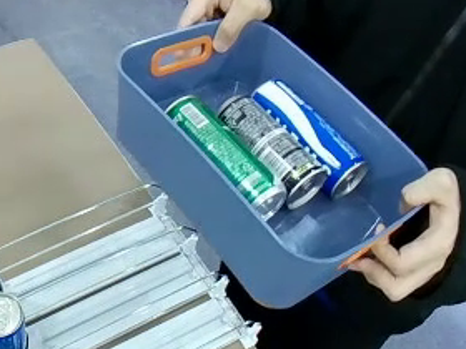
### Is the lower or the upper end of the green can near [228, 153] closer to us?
Lower

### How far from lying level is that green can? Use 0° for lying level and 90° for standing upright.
0°

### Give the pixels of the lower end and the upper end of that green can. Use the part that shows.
[279, 208] and [176, 99]

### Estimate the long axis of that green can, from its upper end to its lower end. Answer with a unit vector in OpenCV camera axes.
[0.63, 0.68, -0.37]

